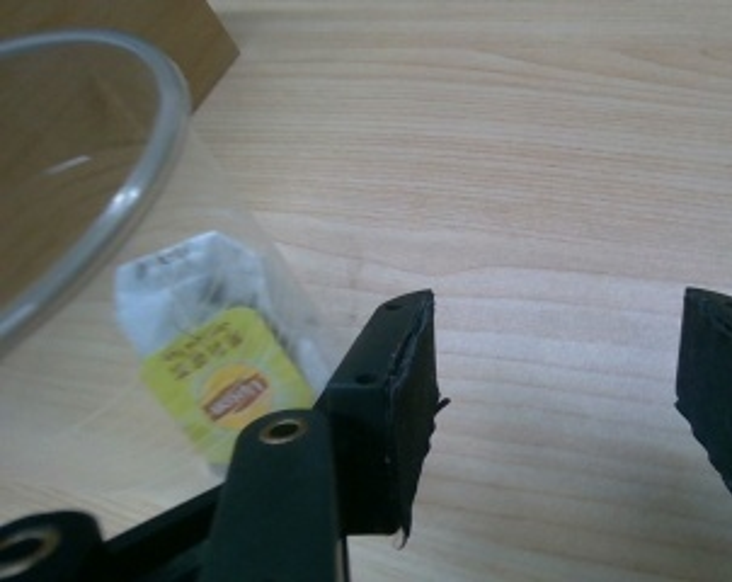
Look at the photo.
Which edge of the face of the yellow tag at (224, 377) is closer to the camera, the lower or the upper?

Upper.

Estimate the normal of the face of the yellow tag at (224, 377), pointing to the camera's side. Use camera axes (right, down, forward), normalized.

x=0.01, y=0.10, z=-1.00

